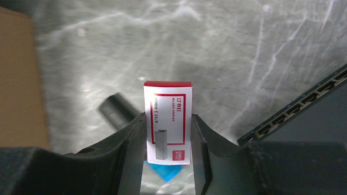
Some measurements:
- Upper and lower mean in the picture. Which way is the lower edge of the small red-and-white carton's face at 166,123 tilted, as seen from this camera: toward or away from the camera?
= away from the camera
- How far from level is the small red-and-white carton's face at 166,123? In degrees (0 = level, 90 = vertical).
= 9°
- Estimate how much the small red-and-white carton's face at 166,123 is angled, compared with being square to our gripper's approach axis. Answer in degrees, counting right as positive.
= -1
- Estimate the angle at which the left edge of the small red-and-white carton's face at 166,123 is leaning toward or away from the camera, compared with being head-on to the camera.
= away from the camera by 5°
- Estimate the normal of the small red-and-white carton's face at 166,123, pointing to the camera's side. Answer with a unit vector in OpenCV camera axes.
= (-0.04, 0.31, -0.95)
